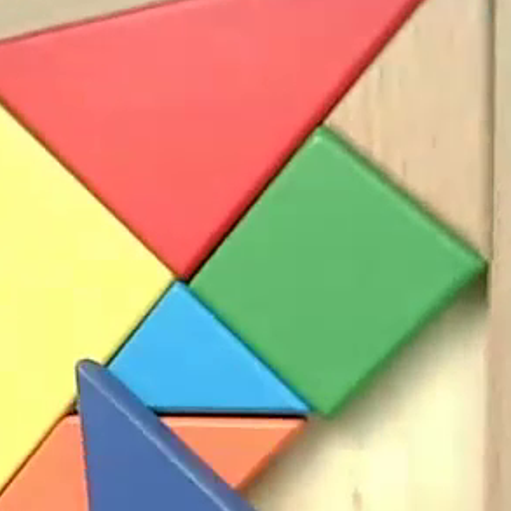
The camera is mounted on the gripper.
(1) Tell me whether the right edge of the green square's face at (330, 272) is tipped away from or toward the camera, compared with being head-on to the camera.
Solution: toward
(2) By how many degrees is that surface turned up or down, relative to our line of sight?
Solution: up by 1 degree
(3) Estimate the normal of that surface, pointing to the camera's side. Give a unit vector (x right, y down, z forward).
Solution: (-0.30, -0.03, -0.95)
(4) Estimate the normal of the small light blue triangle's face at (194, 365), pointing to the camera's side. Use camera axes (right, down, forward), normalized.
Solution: (-0.28, -0.04, -0.96)
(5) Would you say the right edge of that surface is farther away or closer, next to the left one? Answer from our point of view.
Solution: closer
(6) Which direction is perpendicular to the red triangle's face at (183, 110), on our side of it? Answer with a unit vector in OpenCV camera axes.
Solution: (-0.29, -0.05, -0.95)
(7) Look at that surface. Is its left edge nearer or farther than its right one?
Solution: farther
